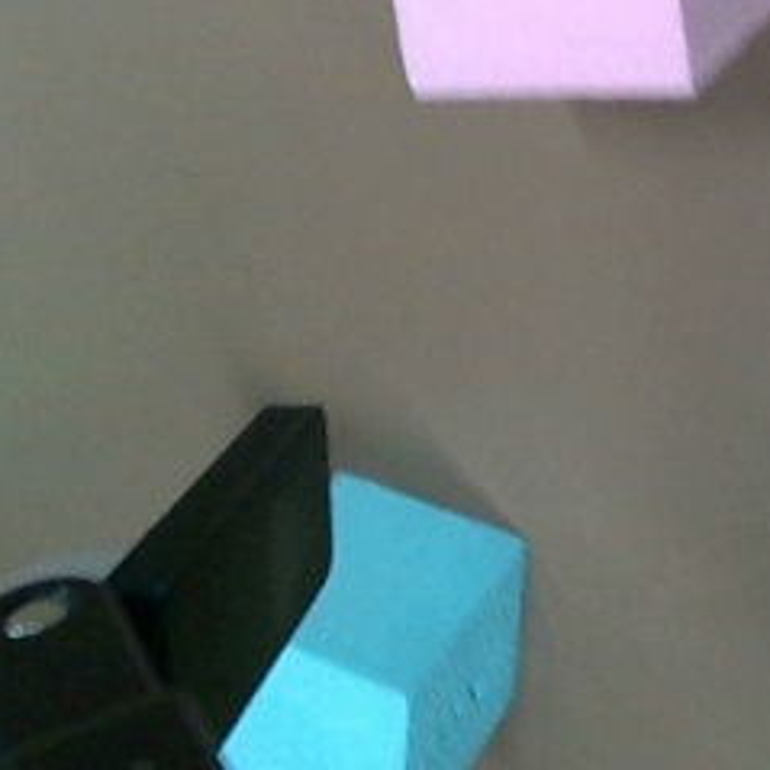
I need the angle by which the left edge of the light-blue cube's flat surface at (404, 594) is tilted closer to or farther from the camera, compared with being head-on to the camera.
1° closer

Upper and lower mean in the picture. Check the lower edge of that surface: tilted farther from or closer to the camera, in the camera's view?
closer

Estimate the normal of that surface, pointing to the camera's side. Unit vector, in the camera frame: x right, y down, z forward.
[0.02, -0.81, -0.59]

